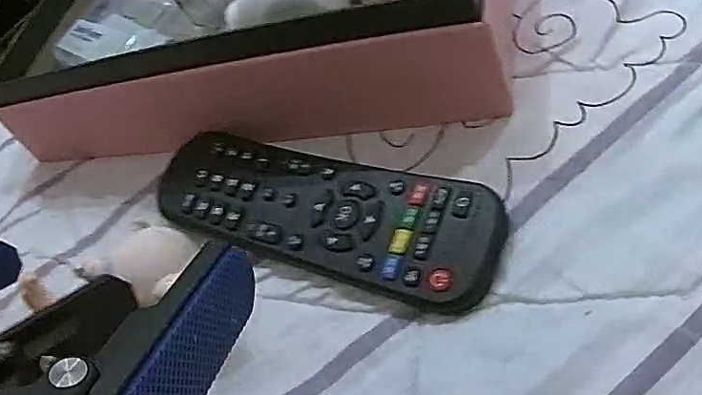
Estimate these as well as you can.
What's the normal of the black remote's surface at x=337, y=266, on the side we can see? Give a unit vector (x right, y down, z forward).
x=-0.40, y=-0.47, z=-0.78
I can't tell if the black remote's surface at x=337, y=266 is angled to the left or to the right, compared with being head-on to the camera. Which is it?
To the left
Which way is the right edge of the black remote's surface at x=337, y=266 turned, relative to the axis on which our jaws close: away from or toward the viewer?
Toward the viewer
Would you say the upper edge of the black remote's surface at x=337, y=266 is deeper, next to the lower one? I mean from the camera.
Yes
